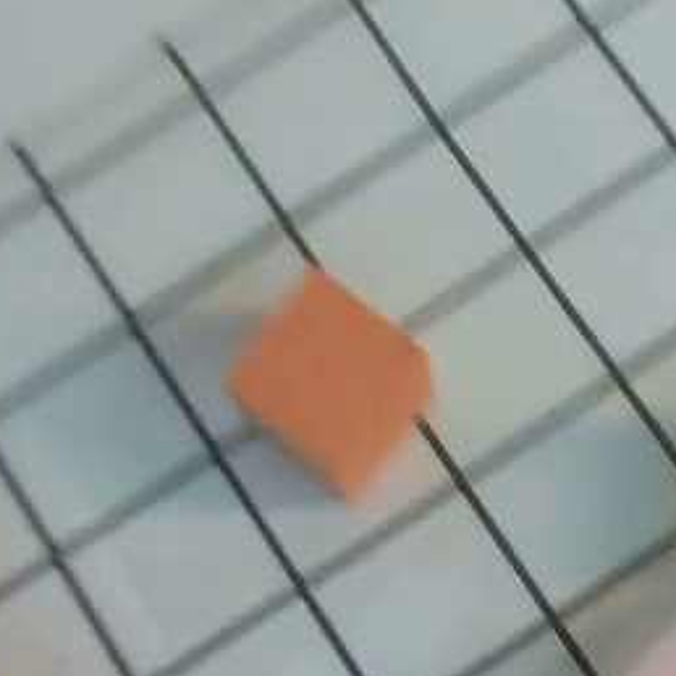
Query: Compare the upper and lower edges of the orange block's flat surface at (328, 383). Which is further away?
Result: The upper edge
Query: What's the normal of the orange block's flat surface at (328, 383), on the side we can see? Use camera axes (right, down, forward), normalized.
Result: x=-0.13, y=-0.24, z=-0.96
